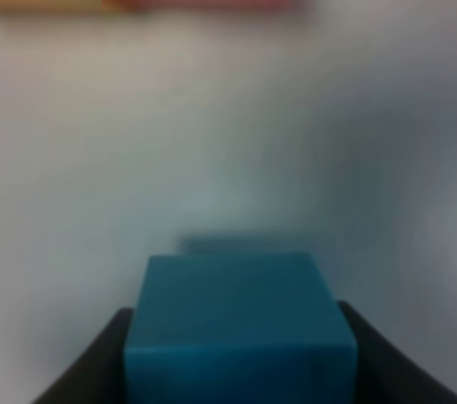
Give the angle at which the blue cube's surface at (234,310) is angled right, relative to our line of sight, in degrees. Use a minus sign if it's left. 3
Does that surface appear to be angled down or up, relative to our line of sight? Up.
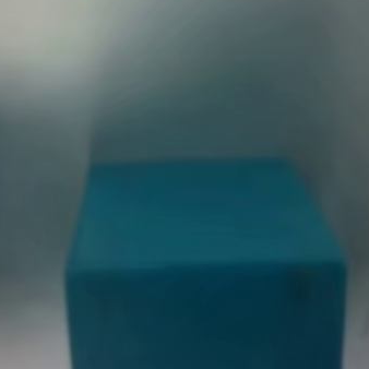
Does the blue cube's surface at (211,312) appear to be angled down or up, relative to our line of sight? Down.
